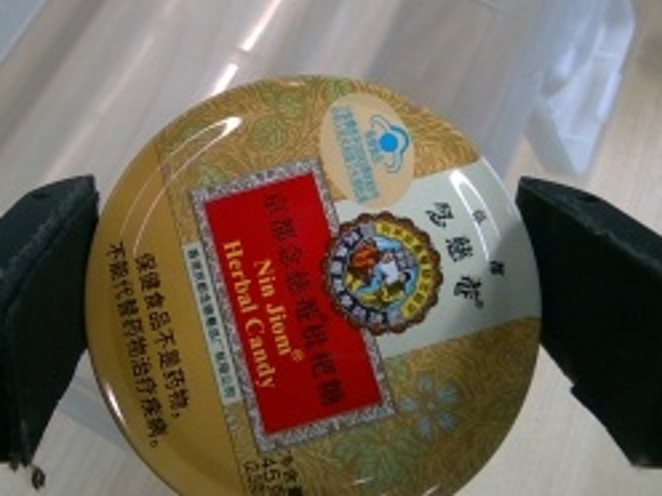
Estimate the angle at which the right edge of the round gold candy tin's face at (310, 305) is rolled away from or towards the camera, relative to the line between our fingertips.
0°
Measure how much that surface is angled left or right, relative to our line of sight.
6° right
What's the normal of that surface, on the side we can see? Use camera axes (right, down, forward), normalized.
[0.13, -0.02, -0.99]
